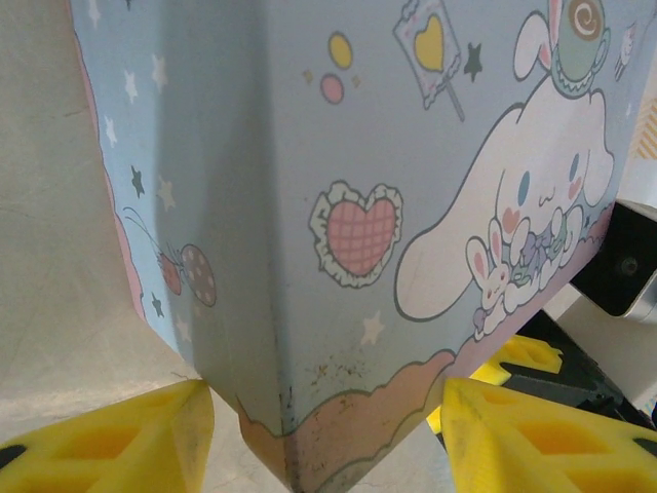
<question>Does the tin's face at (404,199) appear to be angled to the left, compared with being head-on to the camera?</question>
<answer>No.</answer>
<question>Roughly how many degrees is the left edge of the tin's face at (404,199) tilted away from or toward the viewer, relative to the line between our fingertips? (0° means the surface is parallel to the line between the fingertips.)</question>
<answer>40° toward the viewer.</answer>
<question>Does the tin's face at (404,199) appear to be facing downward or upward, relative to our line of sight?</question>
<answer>Downward.</answer>
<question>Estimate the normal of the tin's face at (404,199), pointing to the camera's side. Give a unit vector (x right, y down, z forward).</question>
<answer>x=0.66, y=0.26, z=-0.71</answer>
